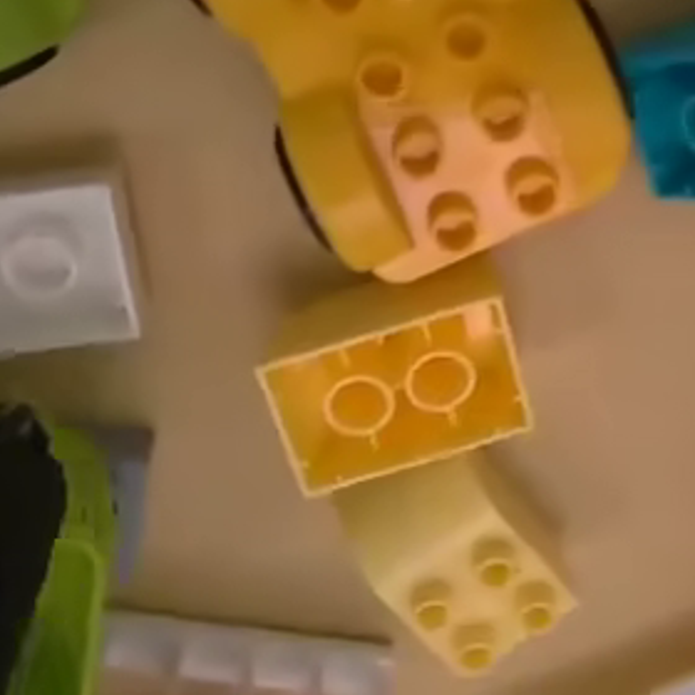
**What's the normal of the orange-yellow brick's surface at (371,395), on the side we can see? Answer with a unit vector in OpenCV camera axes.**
(0.02, 0.50, -0.87)

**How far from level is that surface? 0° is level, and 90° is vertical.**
2 deg.

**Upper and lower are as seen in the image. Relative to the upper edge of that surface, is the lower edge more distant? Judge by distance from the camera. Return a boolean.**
True

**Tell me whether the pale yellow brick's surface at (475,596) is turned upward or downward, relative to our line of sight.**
Down.

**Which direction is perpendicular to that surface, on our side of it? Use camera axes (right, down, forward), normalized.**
(0.07, 0.50, -0.86)

